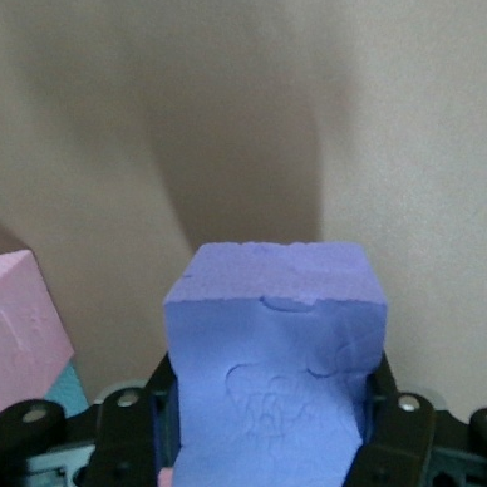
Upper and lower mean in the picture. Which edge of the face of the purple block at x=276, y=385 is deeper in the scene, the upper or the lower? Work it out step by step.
Normal (right, down, forward): x=-0.08, y=0.31, z=-0.95
Result: the lower edge
